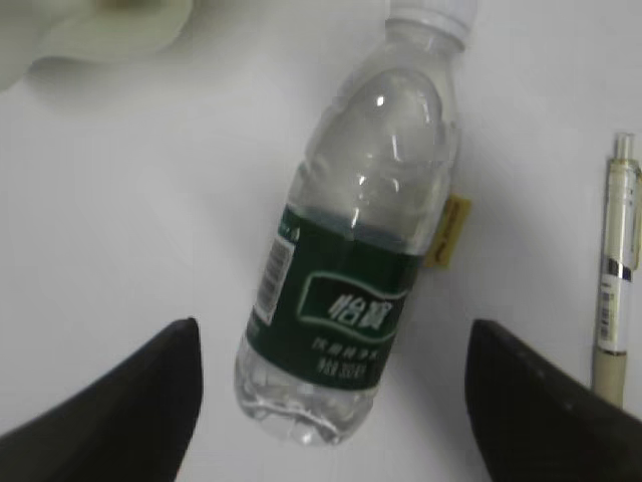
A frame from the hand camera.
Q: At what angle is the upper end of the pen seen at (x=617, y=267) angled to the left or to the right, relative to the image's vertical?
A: Right by 5°
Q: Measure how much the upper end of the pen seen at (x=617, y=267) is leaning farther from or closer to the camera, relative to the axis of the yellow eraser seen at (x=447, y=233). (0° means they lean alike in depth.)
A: Closer by 8°
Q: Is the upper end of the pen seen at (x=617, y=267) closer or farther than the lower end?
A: Closer
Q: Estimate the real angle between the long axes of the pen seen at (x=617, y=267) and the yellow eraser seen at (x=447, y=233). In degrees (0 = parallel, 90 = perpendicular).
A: 17°
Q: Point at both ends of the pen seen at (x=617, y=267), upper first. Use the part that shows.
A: (x=630, y=133) and (x=604, y=403)
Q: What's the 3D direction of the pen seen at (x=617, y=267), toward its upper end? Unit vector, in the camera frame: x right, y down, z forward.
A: [0.02, -0.99, -0.15]
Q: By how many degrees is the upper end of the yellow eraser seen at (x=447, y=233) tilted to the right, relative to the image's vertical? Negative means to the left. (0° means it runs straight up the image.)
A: 21
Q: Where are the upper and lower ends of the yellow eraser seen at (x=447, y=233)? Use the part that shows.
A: (x=461, y=197) and (x=433, y=269)
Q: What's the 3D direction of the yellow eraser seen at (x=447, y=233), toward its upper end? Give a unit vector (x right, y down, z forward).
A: [0.32, -0.93, -0.18]
